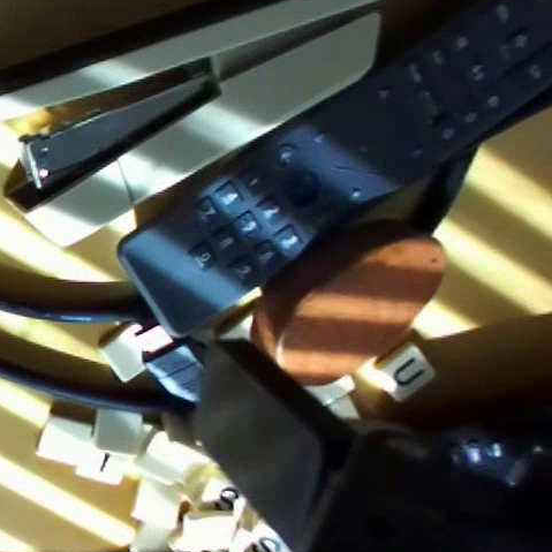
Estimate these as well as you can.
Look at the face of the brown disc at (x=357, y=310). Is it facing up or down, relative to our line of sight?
down
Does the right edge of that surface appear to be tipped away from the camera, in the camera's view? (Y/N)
Y
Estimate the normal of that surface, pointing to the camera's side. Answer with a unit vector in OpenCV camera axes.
x=0.60, y=0.43, z=-0.67
